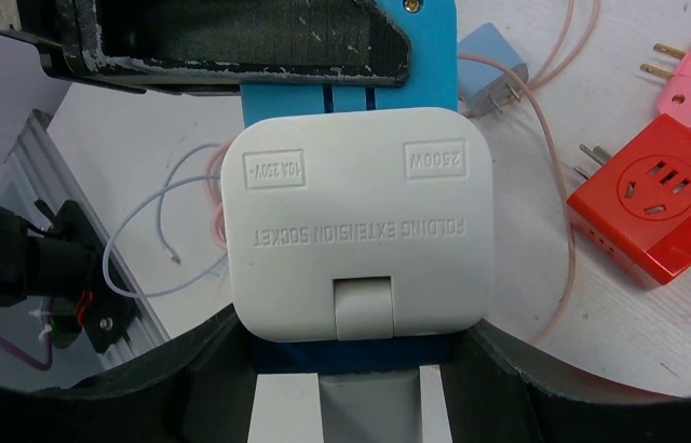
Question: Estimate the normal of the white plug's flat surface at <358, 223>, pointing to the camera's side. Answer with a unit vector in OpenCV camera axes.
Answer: [-0.03, -0.01, -1.00]

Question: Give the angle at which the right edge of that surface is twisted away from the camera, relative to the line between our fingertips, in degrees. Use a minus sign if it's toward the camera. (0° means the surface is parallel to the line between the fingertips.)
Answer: 0

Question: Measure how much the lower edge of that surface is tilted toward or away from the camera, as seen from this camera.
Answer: 0 deg

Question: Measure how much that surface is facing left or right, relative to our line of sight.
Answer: 0 deg

